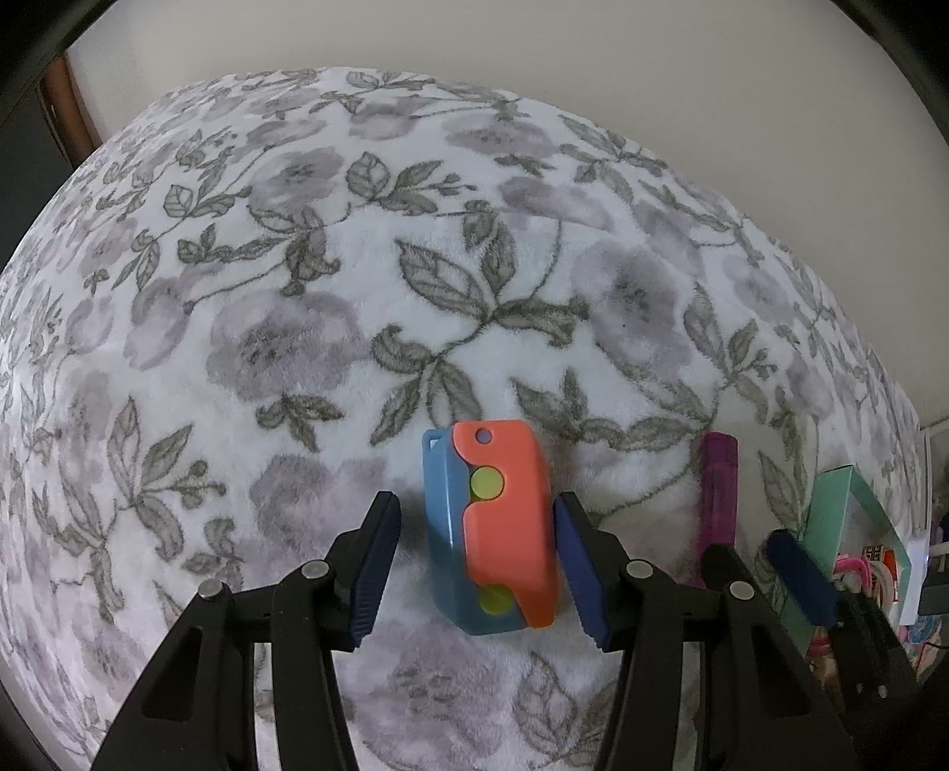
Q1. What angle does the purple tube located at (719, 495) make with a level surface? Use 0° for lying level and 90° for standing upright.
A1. 1 degree

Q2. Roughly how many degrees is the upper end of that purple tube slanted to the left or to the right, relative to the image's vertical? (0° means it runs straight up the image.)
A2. 3 degrees right

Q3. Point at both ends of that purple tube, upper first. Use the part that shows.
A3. (720, 431) and (713, 559)

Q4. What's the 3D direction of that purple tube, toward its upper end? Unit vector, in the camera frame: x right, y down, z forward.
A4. (0.16, -0.92, 0.35)

